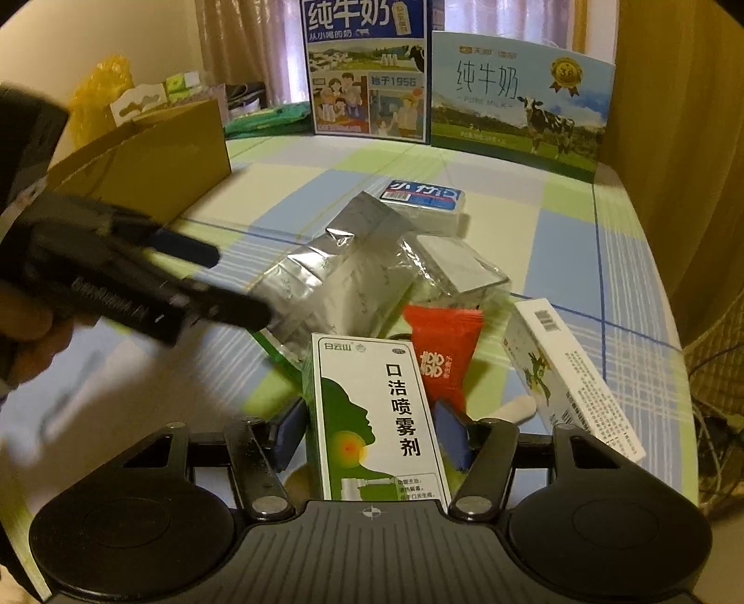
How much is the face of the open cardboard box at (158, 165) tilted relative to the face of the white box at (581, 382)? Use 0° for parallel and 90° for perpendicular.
85 deg
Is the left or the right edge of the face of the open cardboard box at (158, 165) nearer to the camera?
the left edge
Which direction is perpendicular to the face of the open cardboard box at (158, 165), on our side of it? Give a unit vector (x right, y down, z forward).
(0.96, 0.19, -0.20)
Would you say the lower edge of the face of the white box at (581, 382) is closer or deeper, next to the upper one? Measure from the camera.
closer
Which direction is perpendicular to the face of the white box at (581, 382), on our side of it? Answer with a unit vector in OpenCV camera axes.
(-0.09, -0.74, -0.67)
